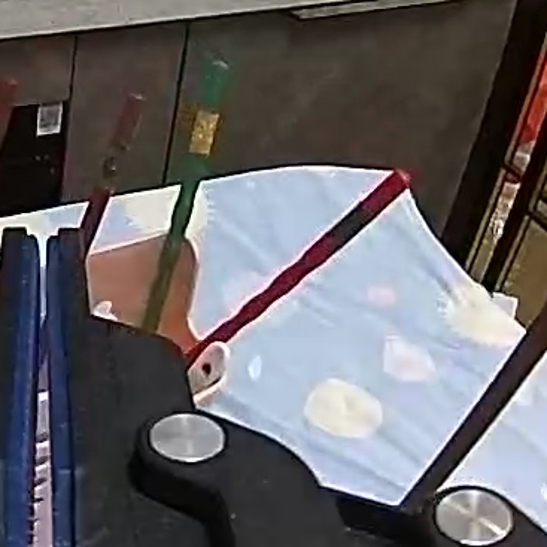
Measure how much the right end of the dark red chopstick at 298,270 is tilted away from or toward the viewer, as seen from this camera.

20° toward

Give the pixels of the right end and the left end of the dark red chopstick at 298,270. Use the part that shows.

407,173 and 185,363

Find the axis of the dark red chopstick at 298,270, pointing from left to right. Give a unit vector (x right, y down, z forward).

[0.71, -0.61, -0.36]

